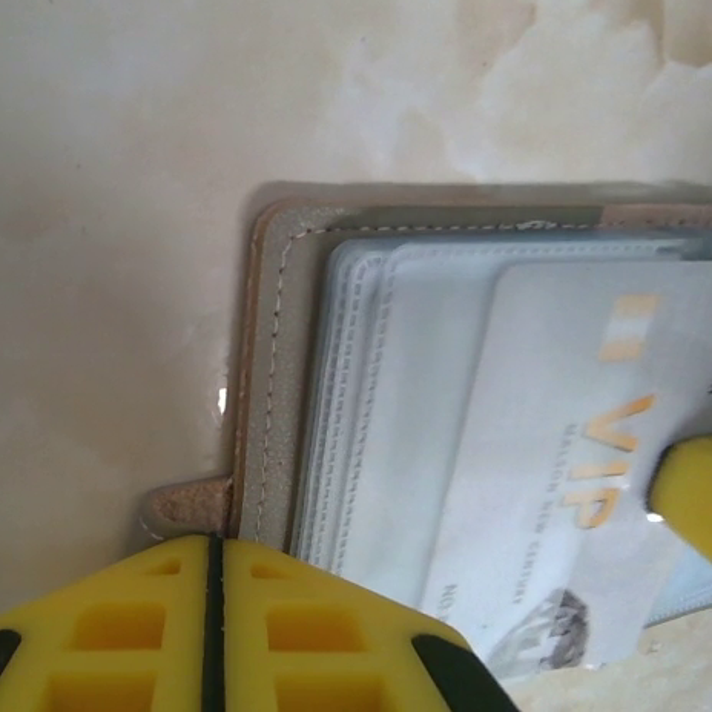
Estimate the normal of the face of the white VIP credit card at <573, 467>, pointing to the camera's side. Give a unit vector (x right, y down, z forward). x=0.49, y=0.38, z=-0.78
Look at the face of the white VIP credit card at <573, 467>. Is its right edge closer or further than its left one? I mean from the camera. further
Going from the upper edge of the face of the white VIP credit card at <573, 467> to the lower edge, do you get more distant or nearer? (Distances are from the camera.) more distant
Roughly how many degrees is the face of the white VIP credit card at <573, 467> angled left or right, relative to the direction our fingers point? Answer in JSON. {"direction": "right", "degrees": 18}
